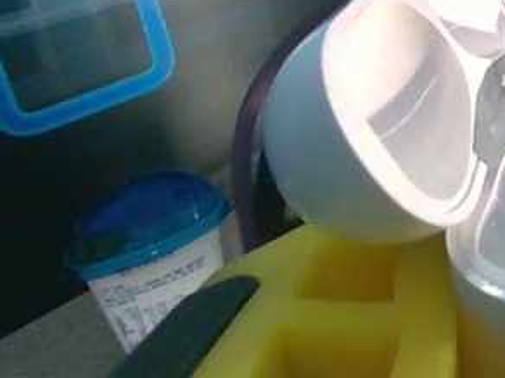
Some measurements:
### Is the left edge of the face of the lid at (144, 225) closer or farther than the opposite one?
farther

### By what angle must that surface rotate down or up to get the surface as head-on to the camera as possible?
turn it down by 54 degrees

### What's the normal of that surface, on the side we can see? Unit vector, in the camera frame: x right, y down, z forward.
[-0.21, -0.80, -0.56]

